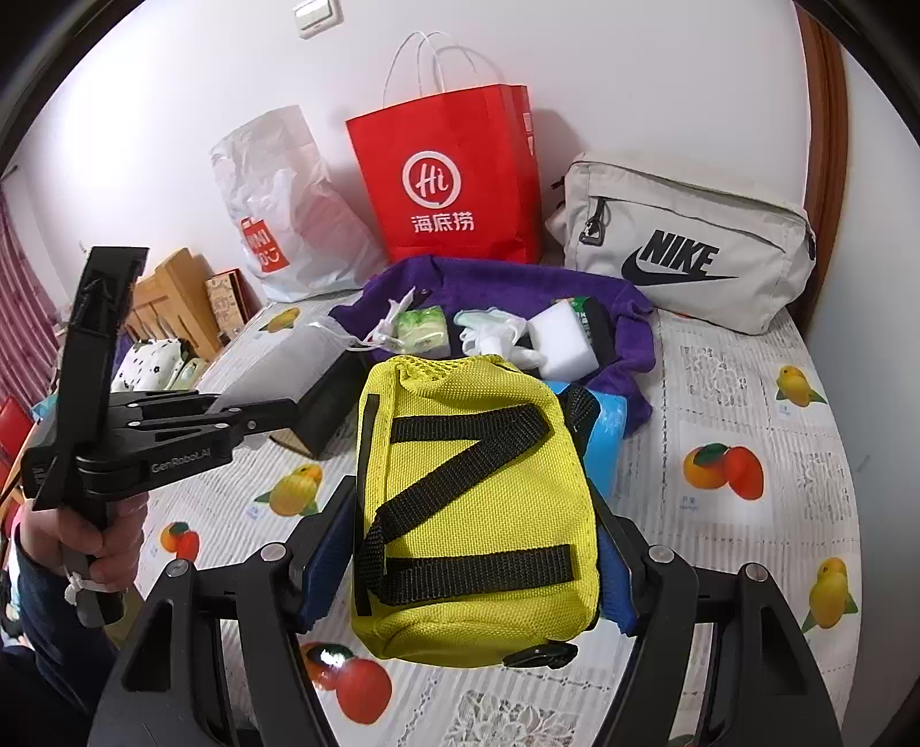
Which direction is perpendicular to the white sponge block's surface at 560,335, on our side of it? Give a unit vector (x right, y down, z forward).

[-0.56, -0.55, -0.62]

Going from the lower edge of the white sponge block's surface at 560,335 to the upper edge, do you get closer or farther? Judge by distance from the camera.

Farther.

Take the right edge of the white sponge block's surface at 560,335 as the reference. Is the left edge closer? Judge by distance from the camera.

No.

